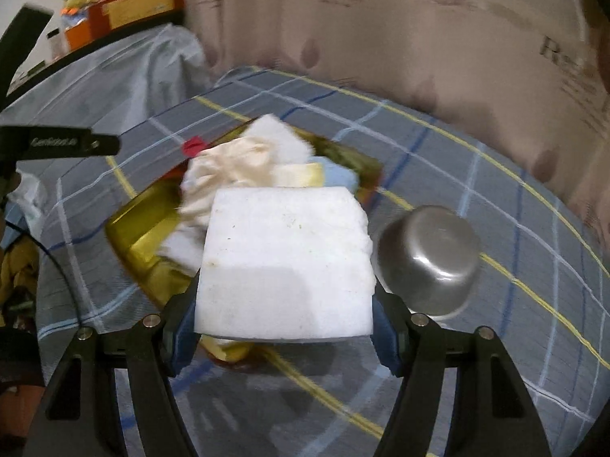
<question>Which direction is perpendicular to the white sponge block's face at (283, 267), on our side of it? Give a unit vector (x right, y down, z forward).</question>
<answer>(0.05, -0.46, -0.89)</answer>
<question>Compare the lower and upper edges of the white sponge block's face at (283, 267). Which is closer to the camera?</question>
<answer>lower</answer>
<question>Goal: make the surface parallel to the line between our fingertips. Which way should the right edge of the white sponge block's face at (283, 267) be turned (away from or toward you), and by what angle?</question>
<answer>turn it 1 deg away from me</answer>
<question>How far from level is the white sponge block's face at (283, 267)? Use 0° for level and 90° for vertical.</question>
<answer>9 deg</answer>
